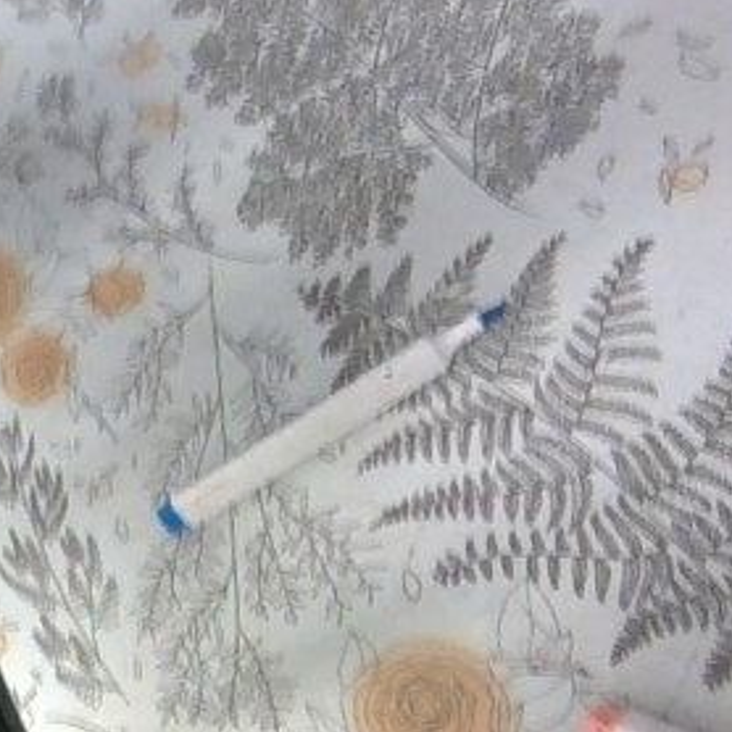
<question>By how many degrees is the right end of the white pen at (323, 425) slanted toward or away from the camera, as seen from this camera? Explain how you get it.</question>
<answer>Ends: right (504, 309); left (164, 527)
Axis, left to right (right, down, forward): (0.81, -0.59, -0.01)
Result: toward by 4°</answer>
